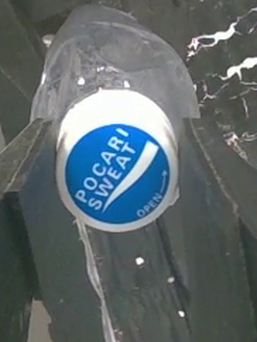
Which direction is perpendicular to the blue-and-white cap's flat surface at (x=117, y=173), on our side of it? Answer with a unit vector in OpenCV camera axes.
(0.07, 0.34, -0.94)
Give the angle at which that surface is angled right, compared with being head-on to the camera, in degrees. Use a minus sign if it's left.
3
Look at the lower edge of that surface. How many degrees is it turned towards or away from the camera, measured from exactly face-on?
20 degrees away
